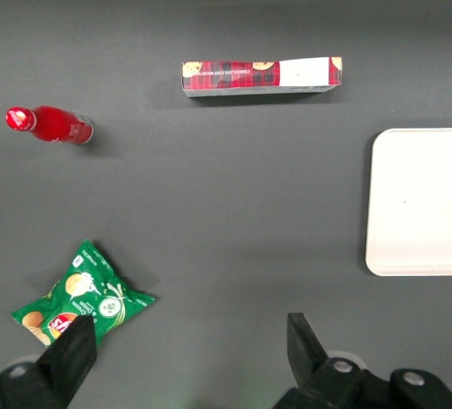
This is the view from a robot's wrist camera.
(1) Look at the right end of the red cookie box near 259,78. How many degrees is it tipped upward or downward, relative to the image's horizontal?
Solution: 2° up
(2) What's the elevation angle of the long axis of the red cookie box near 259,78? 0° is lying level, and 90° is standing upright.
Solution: 3°
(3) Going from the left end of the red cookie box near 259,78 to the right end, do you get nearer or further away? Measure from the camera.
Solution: further away
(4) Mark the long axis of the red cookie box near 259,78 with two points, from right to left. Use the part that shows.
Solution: 341,76 and 181,81
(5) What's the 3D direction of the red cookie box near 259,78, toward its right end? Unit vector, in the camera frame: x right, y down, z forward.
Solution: (1.00, -0.05, 0.08)
